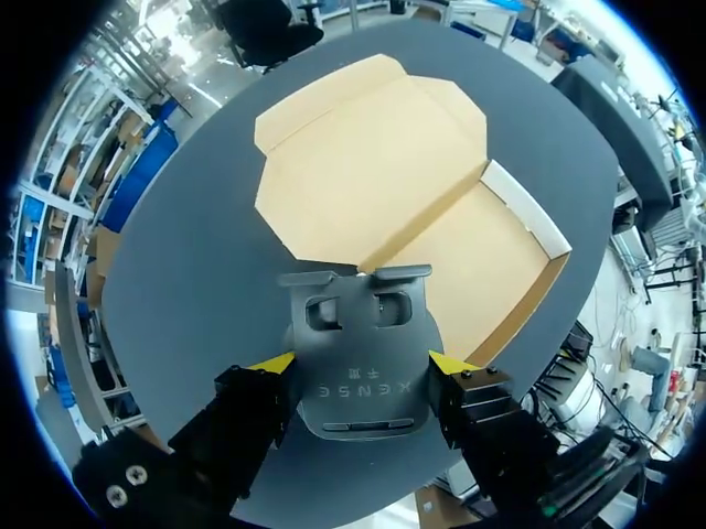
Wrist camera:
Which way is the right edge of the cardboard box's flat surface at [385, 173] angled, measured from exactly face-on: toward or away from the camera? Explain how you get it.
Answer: Normal (right, down, forward): [0.09, 0.08, -0.99]
Result: away
